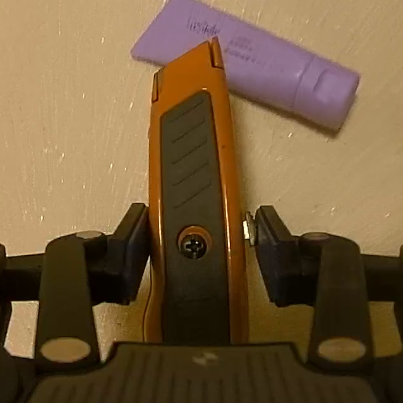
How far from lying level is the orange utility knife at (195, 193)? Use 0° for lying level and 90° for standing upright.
4°
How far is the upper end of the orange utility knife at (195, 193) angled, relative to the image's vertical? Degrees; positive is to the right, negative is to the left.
-3
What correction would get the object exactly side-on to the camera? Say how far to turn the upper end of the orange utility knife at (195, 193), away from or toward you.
turn it 19° toward me
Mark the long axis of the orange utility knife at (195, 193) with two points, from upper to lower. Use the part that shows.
(188, 39) and (202, 346)
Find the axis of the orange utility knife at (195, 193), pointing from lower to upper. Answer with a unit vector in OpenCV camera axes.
x=-0.05, y=-0.96, z=0.27
